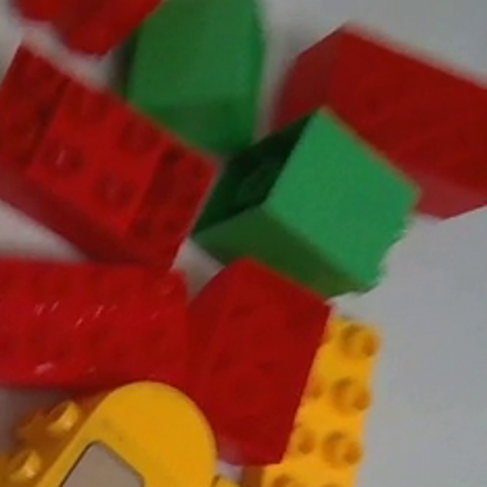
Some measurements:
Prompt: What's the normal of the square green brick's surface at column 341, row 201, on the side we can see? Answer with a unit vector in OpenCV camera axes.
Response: x=0.63, y=-0.23, z=-0.74

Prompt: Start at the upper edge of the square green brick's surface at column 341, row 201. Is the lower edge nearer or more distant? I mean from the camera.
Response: Nearer

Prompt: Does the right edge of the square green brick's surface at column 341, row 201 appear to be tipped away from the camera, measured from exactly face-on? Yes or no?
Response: Yes

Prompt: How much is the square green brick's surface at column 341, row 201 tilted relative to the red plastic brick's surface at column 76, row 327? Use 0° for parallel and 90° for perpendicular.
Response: 2 deg

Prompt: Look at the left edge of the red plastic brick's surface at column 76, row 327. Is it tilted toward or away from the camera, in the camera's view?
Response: Toward

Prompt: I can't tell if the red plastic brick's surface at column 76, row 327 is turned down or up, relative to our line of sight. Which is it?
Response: Up

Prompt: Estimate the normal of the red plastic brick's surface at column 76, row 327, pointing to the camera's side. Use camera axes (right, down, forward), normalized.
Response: x=0.62, y=-0.26, z=-0.74

